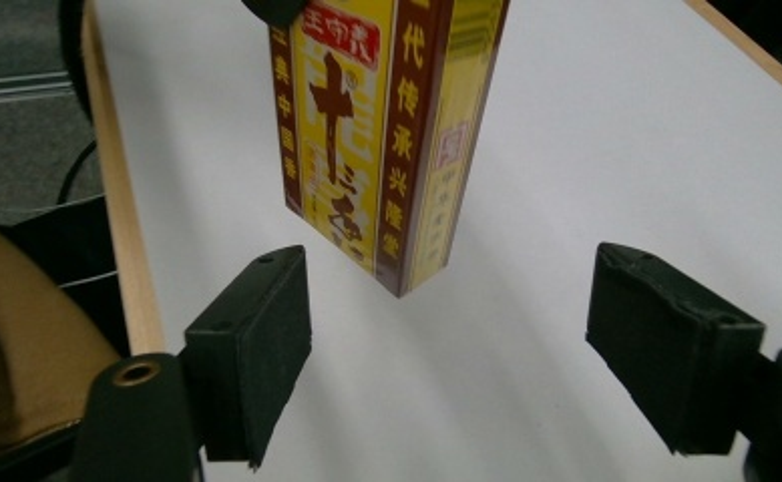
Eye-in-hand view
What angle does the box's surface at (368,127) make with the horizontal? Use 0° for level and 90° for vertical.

75°

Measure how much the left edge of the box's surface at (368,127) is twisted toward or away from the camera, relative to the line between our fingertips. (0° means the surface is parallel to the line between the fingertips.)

38° away from the camera

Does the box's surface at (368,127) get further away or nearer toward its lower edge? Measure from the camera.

further away

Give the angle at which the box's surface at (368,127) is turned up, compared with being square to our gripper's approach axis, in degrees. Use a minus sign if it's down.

-14

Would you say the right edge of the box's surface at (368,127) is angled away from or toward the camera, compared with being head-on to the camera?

toward the camera

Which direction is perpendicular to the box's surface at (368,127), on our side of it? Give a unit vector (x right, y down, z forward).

[-0.65, 0.41, -0.64]

